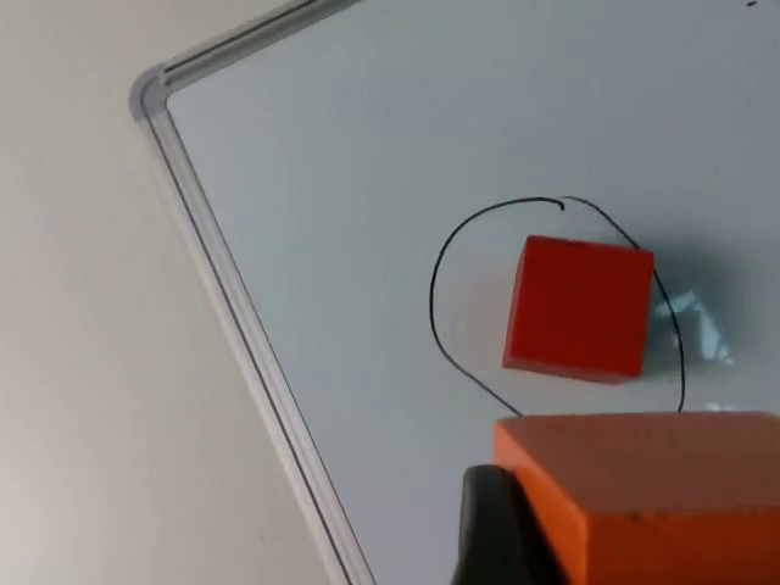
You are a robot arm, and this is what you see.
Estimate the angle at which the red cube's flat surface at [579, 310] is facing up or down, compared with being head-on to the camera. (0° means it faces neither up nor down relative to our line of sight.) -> 11 deg up
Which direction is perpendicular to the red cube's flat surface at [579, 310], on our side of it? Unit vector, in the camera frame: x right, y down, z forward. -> (-0.09, -0.21, -0.97)
